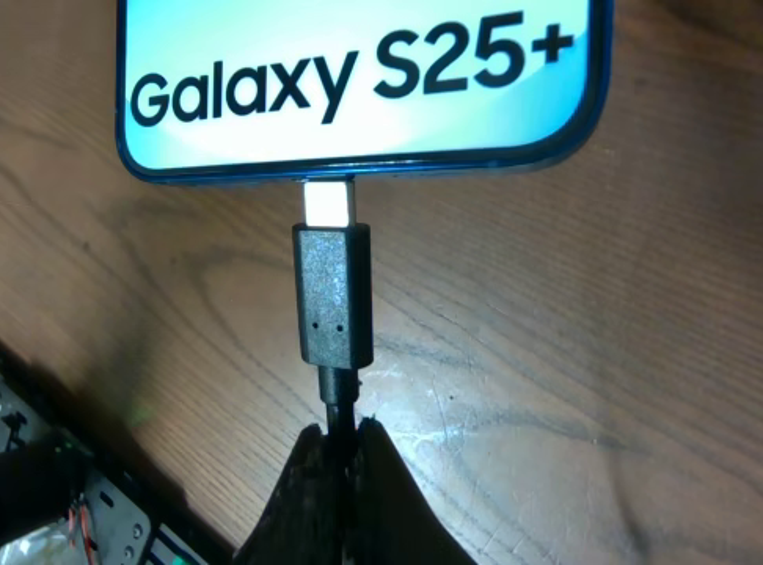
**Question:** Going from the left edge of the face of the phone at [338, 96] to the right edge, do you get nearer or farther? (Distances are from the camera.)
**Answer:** Nearer

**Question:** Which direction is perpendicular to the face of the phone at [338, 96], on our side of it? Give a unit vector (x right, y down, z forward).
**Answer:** [-0.27, 0.07, -0.96]

